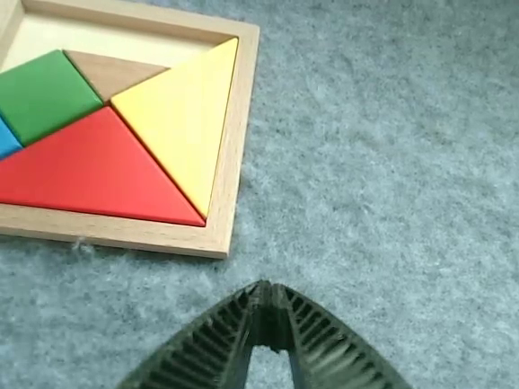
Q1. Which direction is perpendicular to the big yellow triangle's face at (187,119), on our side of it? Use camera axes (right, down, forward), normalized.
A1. x=0.09, y=-0.43, z=-0.90

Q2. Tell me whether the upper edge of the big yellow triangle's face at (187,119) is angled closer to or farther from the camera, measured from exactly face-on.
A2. farther

